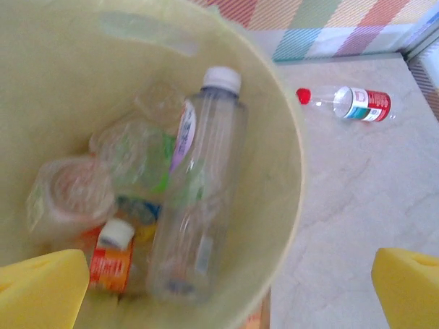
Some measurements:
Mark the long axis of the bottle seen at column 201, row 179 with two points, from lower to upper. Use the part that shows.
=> column 178, row 301 and column 224, row 66
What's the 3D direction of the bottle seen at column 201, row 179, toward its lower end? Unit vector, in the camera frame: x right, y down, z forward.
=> (-0.19, 0.98, -0.08)
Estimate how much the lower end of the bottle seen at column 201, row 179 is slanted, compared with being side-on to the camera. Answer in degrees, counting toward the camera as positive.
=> 1
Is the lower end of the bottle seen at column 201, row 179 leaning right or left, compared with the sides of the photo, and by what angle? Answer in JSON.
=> {"direction": "left", "degrees": 11}
